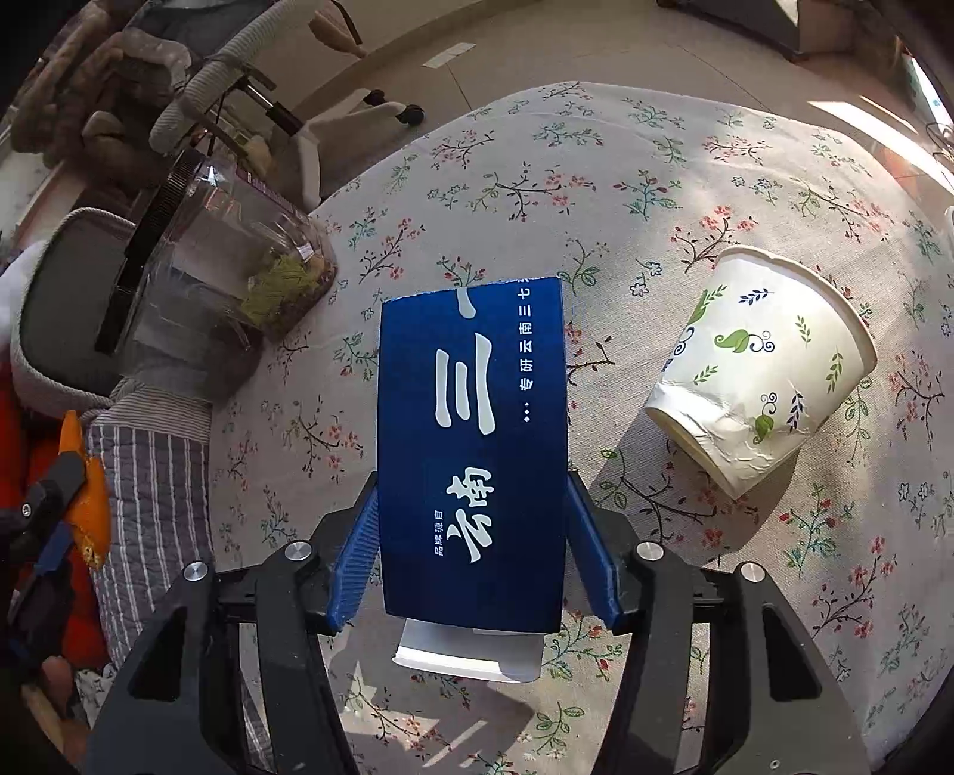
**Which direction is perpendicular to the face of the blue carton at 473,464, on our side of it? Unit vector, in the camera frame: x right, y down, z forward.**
x=-0.21, y=-0.14, z=-0.97

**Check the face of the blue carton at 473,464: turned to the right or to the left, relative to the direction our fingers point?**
to the left

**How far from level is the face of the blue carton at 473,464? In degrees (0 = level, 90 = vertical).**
13 deg

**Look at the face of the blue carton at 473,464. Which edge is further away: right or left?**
the left edge

